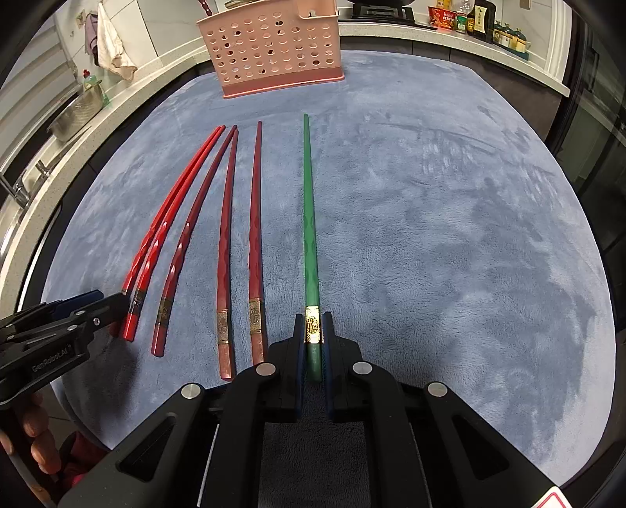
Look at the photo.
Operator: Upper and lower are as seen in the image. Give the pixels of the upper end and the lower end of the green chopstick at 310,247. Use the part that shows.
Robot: 306,113 and 315,381
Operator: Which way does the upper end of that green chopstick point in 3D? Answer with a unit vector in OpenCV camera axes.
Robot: [-0.03, -0.86, 0.51]
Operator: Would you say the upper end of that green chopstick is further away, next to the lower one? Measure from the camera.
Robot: yes
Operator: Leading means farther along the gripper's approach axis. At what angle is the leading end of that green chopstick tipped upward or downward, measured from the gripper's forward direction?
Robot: up by 46°
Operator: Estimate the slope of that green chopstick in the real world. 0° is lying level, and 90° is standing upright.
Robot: 1°
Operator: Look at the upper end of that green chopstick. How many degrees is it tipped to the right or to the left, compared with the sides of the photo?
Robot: left by 2°
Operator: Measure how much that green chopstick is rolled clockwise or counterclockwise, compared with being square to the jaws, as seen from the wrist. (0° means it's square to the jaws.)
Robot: CCW by 3°
